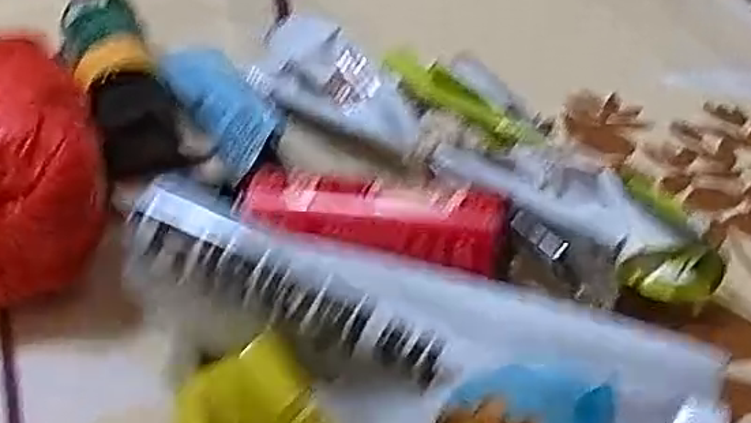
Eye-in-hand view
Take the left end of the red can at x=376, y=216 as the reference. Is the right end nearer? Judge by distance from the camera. yes
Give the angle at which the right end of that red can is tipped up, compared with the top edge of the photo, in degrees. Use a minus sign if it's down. -10
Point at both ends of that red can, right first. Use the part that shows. x=511, y=242 and x=240, y=193
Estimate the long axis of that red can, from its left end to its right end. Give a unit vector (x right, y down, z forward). [0.97, 0.17, -0.18]
